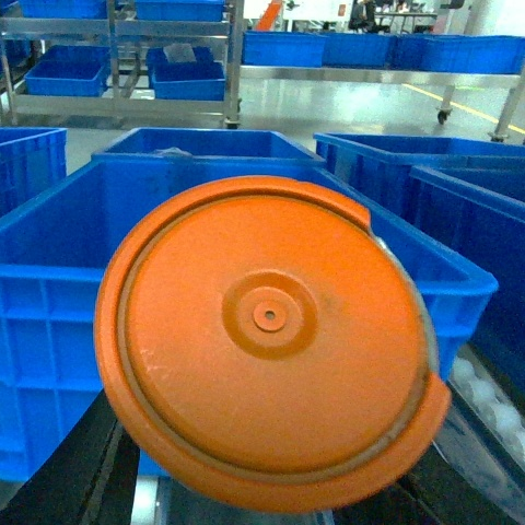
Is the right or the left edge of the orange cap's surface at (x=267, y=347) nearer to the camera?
the left edge
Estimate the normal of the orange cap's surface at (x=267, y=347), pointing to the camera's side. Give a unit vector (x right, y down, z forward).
x=0.16, y=-0.13, z=-0.98
